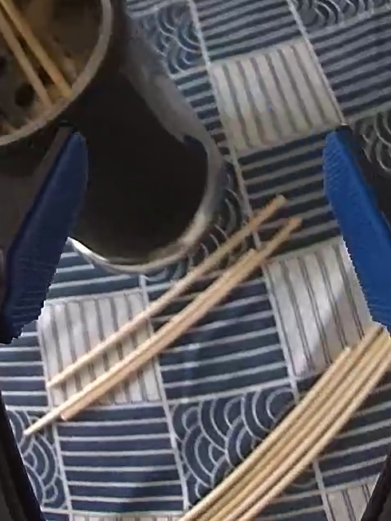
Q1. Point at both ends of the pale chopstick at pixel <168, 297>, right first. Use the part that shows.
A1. <282, 196> and <46, 386>

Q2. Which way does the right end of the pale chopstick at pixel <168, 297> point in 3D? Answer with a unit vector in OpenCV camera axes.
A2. x=0.74, y=-0.67, z=-0.06

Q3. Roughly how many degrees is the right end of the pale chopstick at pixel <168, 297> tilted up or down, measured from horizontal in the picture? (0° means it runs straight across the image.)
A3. Up by 39 degrees.

